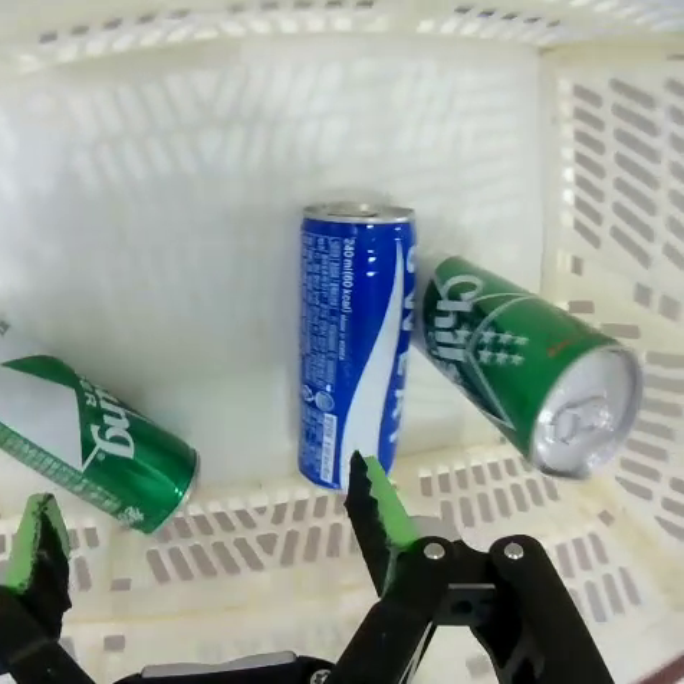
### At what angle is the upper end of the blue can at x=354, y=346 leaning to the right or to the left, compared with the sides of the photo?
Right by 5°

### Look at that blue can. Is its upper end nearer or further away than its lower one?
Nearer

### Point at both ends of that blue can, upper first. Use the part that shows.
x=363, y=203 and x=339, y=488

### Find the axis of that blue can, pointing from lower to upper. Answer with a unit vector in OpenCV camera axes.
(0.07, -0.93, -0.35)

